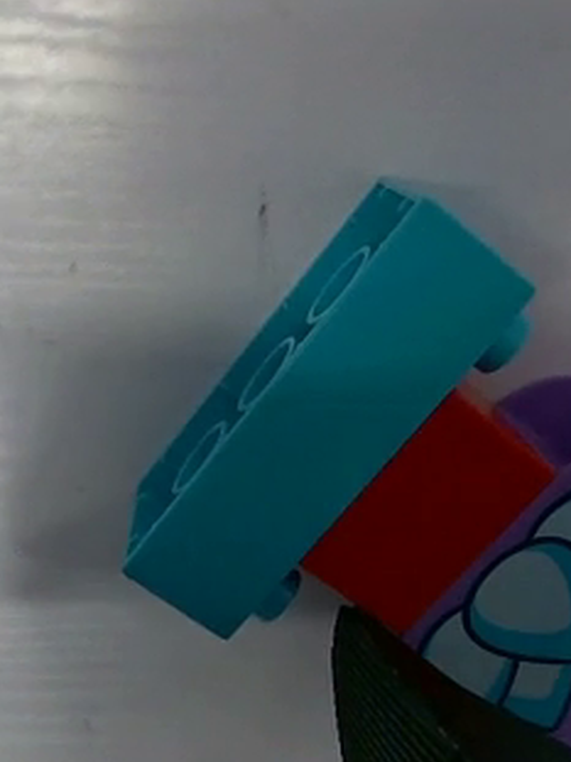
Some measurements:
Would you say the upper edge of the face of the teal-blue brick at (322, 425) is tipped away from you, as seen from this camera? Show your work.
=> Normal (right, down, forward): [0.02, 0.23, -0.97]
Result: nope
